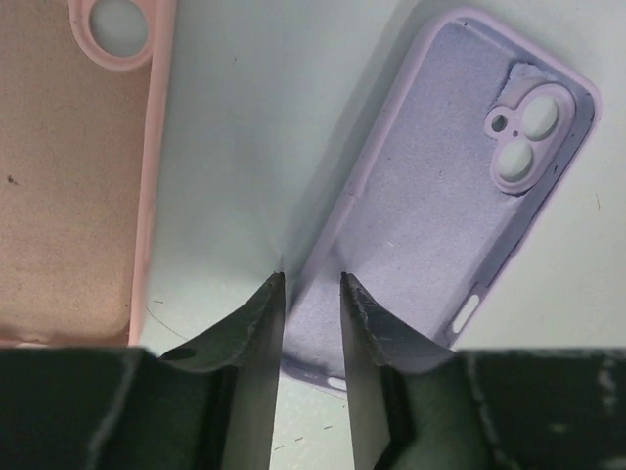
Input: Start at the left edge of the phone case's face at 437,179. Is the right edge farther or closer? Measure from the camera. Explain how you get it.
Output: Normal (right, down, forward): x=0.13, y=0.37, z=-0.92
Result: Farther.
